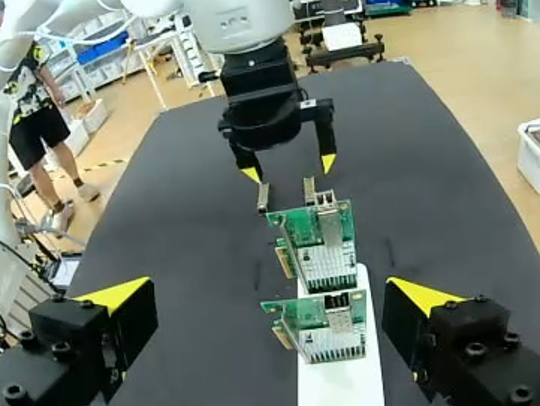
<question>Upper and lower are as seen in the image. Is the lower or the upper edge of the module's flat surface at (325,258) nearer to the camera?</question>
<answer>upper</answer>
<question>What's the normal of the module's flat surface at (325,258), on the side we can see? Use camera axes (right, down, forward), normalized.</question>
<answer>x=-0.01, y=0.67, z=-0.74</answer>
